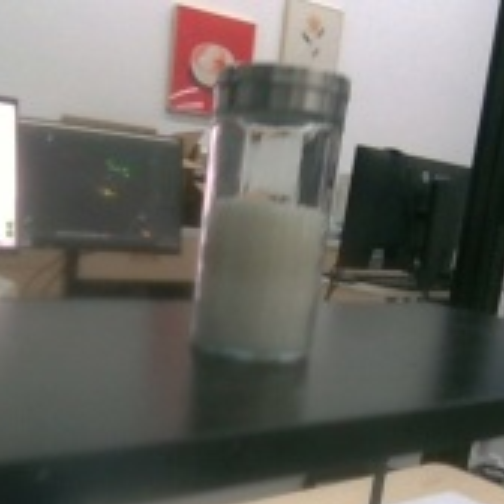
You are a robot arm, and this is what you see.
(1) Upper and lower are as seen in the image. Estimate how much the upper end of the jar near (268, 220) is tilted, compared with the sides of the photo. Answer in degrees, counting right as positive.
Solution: 8
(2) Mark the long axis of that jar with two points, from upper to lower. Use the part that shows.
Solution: (290, 66) and (248, 360)
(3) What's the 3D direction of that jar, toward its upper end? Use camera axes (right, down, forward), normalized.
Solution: x=0.13, y=-0.99, z=-0.01
